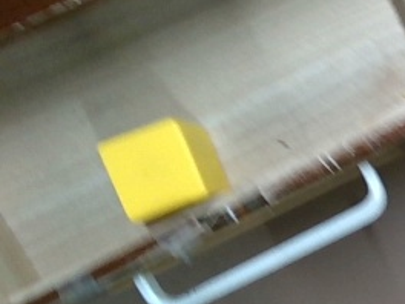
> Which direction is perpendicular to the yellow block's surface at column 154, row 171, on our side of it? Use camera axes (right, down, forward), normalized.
(-0.26, -0.17, -0.95)
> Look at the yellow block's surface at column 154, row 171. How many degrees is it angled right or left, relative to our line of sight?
Left by 19°.
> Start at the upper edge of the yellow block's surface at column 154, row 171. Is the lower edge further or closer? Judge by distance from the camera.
Closer.
